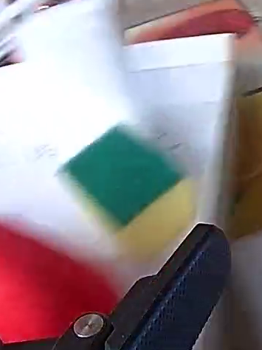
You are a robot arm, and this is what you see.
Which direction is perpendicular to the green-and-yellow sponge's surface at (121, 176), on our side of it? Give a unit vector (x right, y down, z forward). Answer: (-0.34, -0.69, -0.64)
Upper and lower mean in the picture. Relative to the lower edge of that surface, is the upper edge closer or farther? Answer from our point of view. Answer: Farther.
